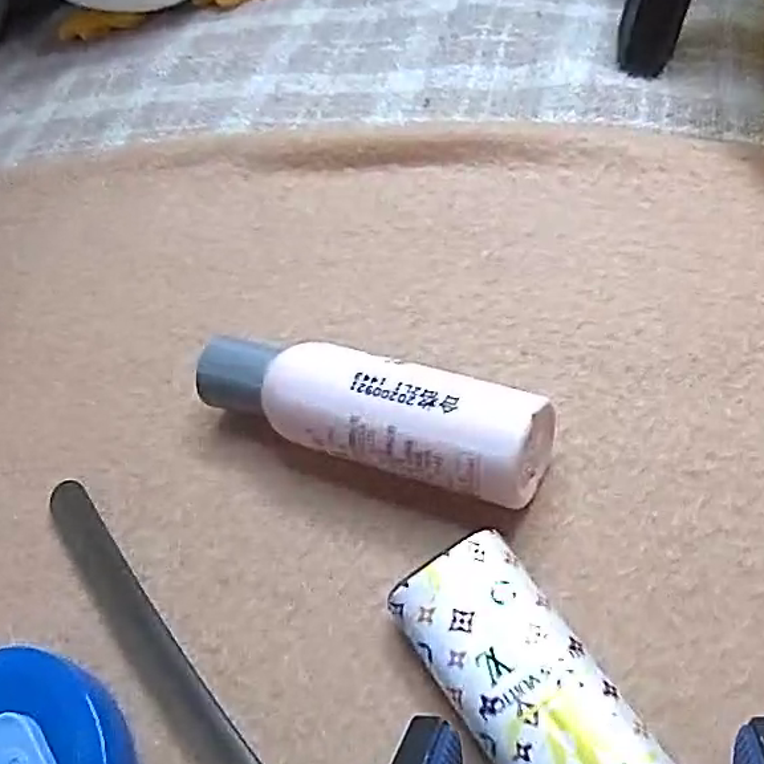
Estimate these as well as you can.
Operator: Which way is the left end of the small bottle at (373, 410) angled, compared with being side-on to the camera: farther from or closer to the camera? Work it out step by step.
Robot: Ends: left (199, 358); right (548, 464)
Axis, right to left (right, down, forward): (-0.83, -0.24, 0.50)
Result: farther
